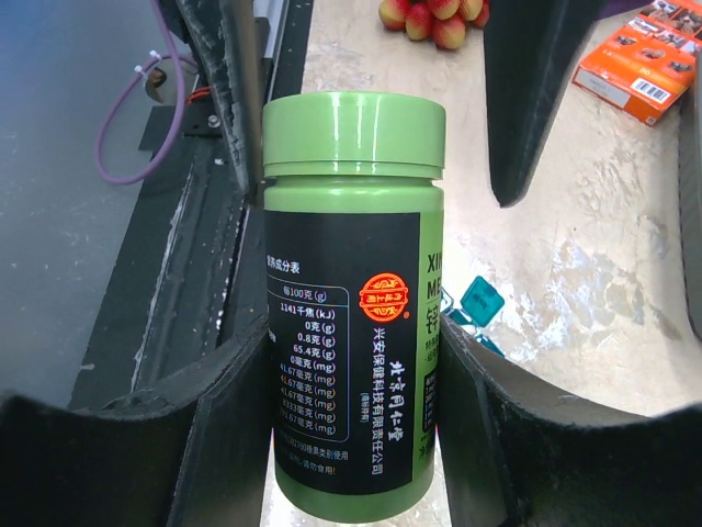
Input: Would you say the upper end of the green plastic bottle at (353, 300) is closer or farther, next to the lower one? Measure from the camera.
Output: closer
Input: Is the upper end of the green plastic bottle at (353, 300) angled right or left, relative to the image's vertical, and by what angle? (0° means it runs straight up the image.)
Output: left by 1°
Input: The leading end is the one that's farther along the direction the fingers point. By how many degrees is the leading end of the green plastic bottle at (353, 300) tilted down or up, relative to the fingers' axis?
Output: up by 50°
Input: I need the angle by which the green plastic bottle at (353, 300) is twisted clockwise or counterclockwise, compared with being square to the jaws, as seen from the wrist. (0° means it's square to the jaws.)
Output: counterclockwise by 1°
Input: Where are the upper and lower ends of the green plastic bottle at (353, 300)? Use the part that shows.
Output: (349, 92) and (358, 521)
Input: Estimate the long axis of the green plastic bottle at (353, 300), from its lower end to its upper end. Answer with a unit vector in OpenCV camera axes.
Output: [-0.02, -0.99, -0.17]
